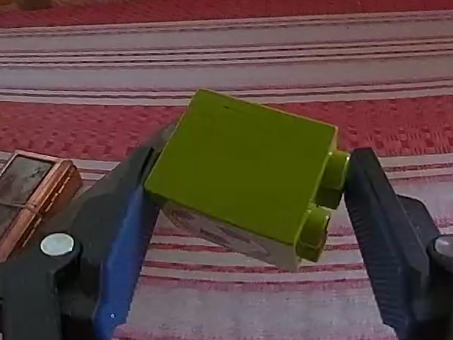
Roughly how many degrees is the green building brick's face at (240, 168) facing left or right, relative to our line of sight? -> 10 degrees left.
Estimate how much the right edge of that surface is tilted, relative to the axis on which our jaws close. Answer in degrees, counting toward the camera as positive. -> 8
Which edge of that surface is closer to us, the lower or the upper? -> Lower.
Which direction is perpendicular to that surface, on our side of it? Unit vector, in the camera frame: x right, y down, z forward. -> x=-0.19, y=-0.37, z=-0.91
